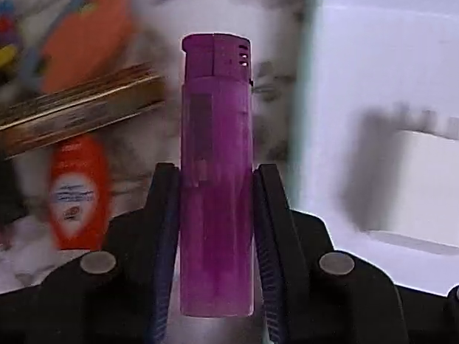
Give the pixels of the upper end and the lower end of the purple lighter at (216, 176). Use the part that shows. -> (216, 34) and (215, 317)
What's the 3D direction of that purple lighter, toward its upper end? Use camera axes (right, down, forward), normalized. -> (0.00, -1.00, -0.01)
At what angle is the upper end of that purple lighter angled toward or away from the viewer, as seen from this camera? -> toward the viewer by 1°
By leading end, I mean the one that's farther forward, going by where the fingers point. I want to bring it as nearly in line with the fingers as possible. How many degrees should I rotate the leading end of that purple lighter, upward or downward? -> turn it downward by 61°
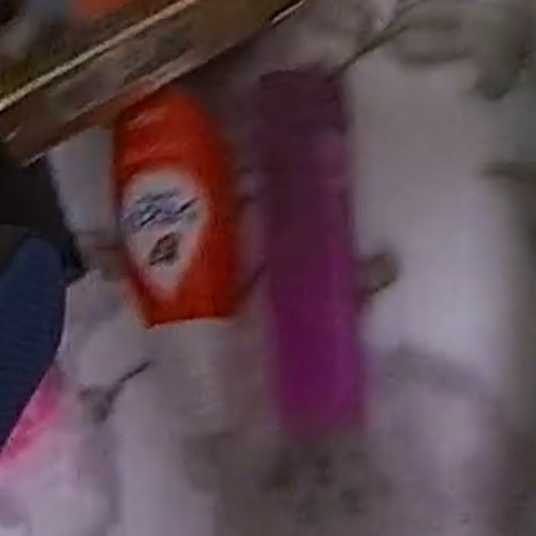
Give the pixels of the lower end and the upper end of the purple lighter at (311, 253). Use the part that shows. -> (325, 436) and (302, 70)
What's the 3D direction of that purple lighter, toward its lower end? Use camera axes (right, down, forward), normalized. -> (0.04, 0.99, -0.10)
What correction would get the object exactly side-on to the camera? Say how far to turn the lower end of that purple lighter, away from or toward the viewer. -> turn it away from the viewer by 7°
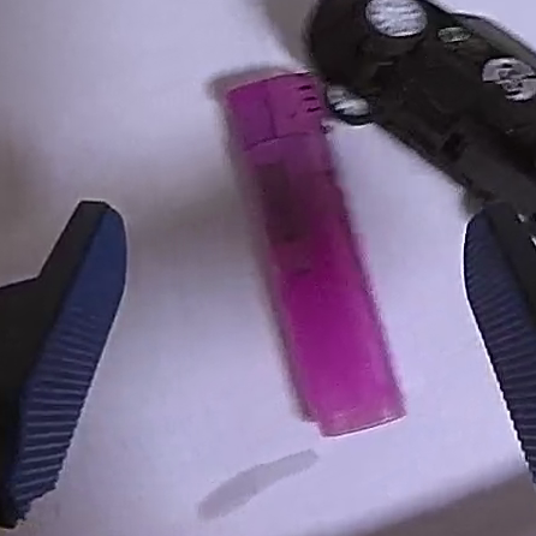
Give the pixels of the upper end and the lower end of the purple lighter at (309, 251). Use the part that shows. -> (260, 69) and (359, 432)
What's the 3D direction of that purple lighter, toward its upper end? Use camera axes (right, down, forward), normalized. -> (-0.25, -0.97, -0.02)
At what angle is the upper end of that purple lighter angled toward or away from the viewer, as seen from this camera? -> toward the viewer by 1°
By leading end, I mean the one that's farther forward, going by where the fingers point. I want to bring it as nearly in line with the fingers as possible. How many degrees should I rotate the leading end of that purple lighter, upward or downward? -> turn it downward by 57°
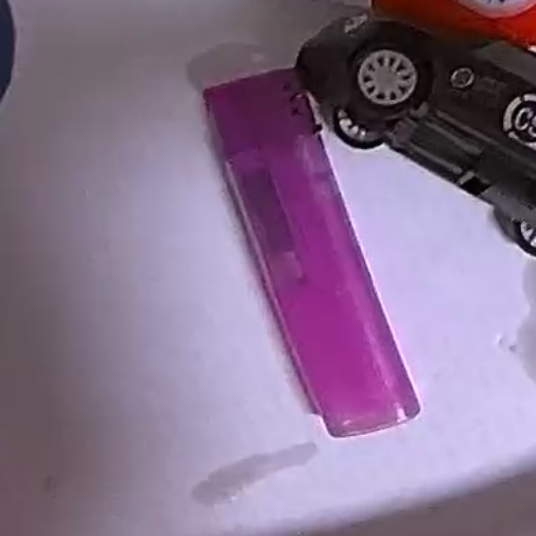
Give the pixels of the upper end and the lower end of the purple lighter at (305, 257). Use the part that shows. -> (242, 76) and (376, 433)
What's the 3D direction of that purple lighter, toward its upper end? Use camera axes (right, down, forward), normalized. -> (-0.31, -0.94, -0.16)
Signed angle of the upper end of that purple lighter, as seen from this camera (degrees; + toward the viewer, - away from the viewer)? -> 10
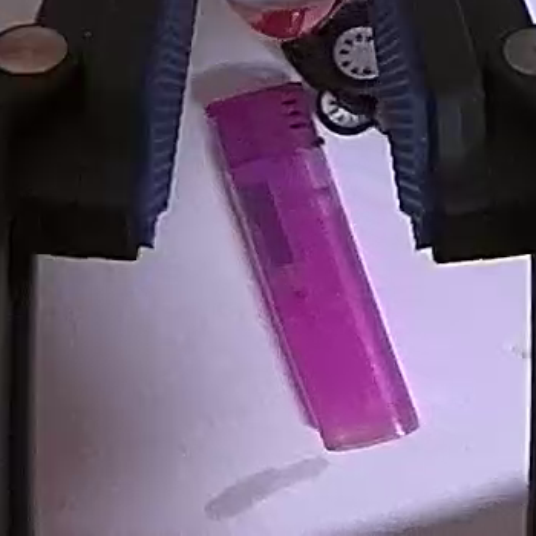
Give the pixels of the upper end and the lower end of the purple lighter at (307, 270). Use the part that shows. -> (249, 90) and (368, 446)
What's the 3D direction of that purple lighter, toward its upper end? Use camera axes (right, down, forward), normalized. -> (-0.28, -0.95, -0.15)
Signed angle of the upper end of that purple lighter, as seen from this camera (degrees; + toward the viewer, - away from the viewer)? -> 10
